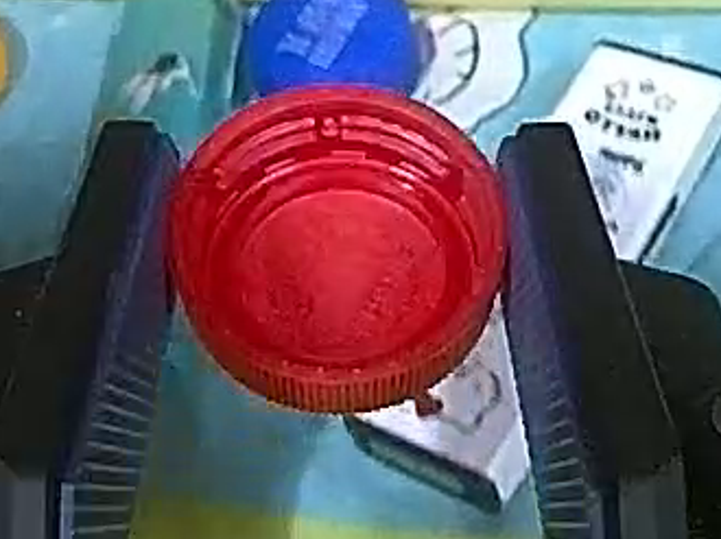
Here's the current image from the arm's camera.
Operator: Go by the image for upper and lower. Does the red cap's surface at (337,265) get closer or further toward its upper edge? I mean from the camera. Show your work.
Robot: Normal (right, down, forward): [-0.03, -0.18, -0.98]
Result: Further
